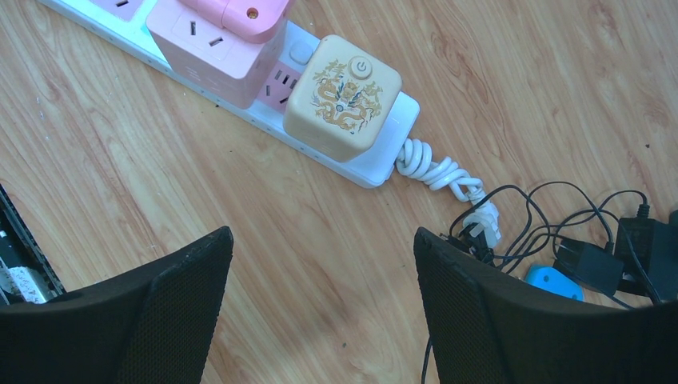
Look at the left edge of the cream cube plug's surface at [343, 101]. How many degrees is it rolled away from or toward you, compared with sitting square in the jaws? 12° toward
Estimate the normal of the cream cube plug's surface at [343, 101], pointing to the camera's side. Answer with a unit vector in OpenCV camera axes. x=0.22, y=-0.05, z=-0.98
